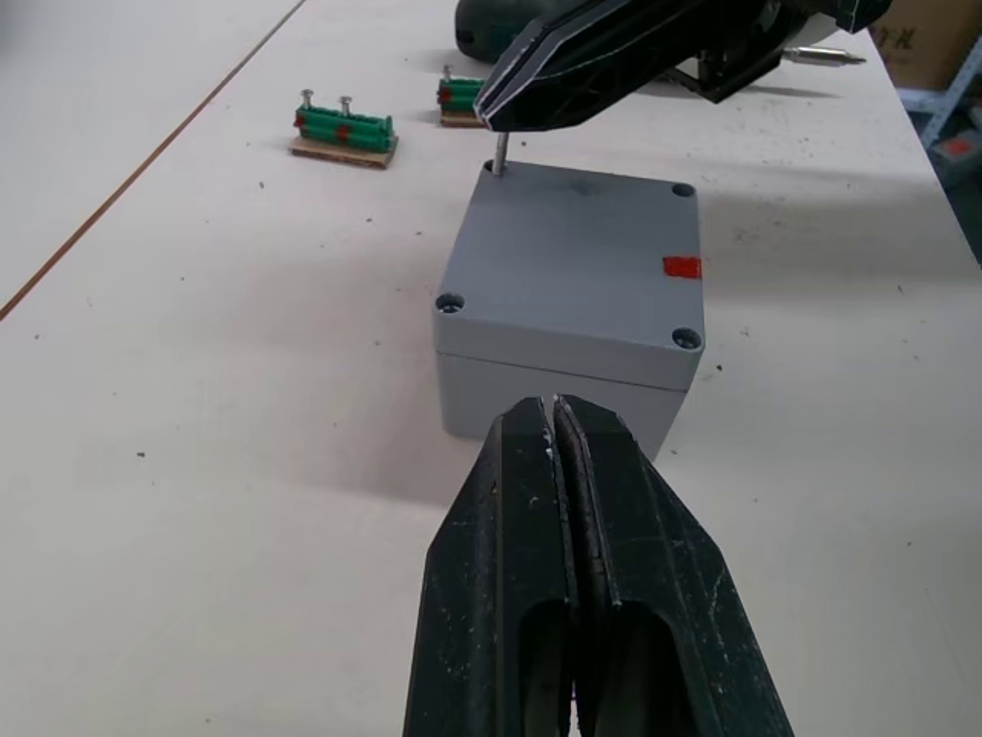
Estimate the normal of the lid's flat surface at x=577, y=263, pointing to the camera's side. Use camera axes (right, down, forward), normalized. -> (0.04, -0.63, -0.77)
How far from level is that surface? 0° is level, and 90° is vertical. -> 1°
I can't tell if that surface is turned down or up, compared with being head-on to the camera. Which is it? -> up
